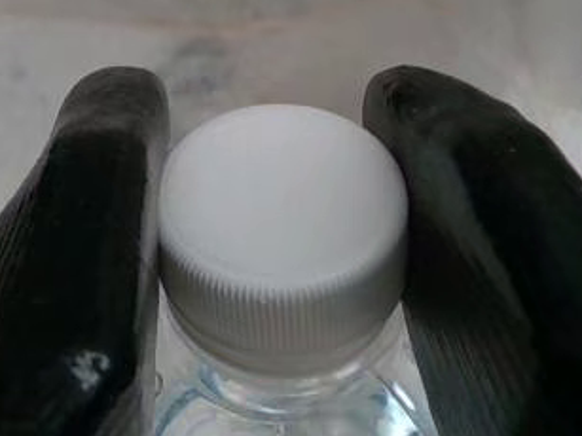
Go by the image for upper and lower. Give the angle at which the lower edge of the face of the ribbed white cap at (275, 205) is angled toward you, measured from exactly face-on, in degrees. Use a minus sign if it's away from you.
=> 38
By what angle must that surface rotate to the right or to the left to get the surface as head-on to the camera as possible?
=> turn it 2 degrees left
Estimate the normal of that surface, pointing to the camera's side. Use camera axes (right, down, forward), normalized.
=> (0.04, -0.61, -0.79)
